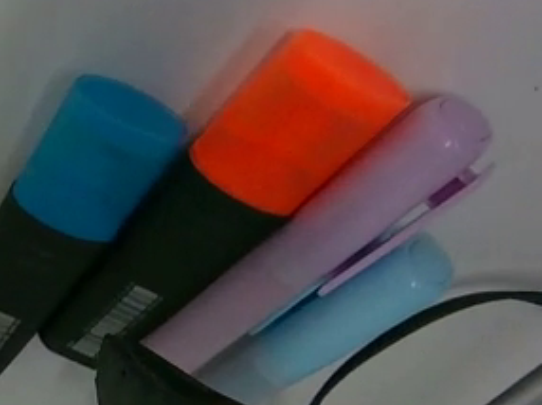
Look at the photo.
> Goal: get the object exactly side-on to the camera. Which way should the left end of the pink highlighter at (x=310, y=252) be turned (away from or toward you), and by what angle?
turn it toward me by 26 degrees
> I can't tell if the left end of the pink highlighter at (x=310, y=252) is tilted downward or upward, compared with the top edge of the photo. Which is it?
downward
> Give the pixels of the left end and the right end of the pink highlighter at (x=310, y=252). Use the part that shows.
(x=158, y=362) and (x=491, y=122)
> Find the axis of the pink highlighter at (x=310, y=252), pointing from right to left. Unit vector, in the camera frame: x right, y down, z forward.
(-0.69, 0.60, 0.41)
